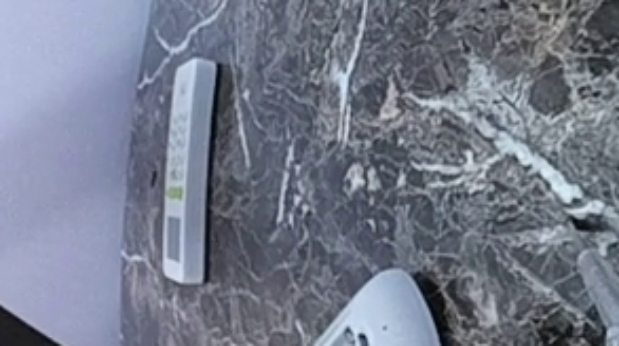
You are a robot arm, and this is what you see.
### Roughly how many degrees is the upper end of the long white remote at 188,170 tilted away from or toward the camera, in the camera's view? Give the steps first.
Ends: upper 198,59; lower 184,282
Axis, lower to upper (right, down, forward): (0.06, -1.00, 0.05)
Result: 3° away

